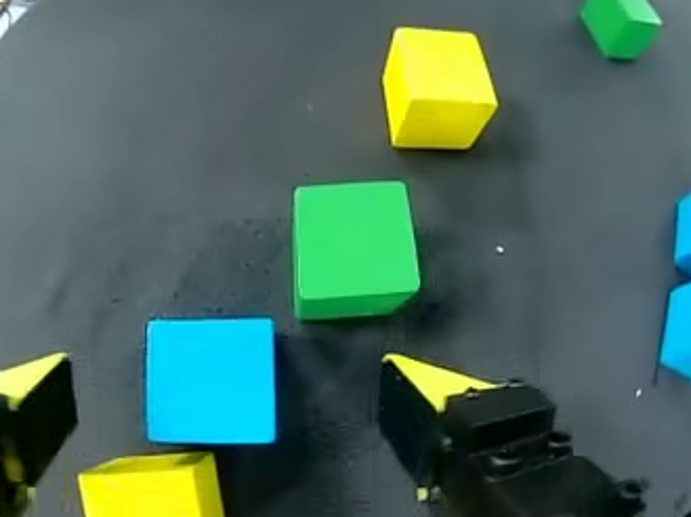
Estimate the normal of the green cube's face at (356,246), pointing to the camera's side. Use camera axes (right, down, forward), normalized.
(0.12, -0.30, -0.95)
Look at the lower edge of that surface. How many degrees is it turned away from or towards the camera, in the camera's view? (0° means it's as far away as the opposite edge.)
19 degrees towards
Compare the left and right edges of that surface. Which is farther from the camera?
Right
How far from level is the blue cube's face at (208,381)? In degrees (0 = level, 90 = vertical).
1 degree
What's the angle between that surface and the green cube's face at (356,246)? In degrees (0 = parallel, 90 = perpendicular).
1 degree
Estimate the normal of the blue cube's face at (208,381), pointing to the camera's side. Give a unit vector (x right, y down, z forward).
(0.11, -0.29, -0.95)
